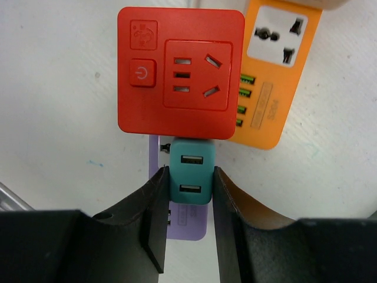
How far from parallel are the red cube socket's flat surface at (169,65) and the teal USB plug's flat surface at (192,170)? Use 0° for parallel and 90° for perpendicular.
3 degrees
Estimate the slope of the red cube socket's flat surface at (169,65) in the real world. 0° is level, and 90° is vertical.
2 degrees
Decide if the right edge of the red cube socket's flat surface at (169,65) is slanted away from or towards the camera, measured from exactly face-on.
Towards
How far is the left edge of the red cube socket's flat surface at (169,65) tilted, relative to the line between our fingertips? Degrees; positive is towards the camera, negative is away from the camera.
-5
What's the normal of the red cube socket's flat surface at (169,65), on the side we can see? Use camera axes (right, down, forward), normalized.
[-0.10, 0.20, -0.97]
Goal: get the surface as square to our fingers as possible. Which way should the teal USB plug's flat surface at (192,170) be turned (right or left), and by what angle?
Turn it 4 degrees right
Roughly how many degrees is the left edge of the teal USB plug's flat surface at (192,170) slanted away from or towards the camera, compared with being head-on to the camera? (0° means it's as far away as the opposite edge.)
4 degrees away
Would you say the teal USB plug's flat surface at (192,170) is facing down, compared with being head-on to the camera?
Yes
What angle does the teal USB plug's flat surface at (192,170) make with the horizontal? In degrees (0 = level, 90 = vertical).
2 degrees
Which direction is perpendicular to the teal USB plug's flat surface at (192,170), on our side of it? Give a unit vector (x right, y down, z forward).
[-0.08, 0.16, -0.98]
